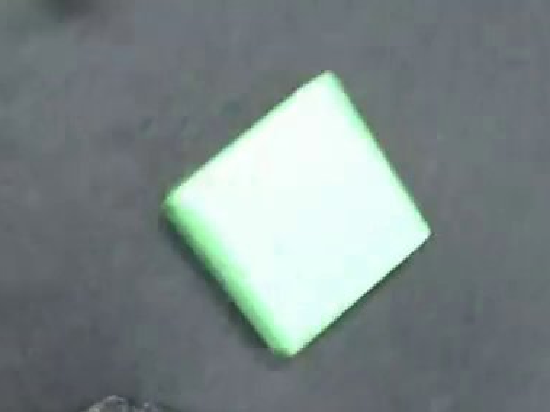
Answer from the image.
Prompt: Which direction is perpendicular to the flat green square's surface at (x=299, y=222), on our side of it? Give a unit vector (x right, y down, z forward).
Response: [0.39, -0.05, -0.92]

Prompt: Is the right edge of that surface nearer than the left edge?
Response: nope

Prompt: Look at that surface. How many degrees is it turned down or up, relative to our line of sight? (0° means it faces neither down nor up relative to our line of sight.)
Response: 2 degrees up

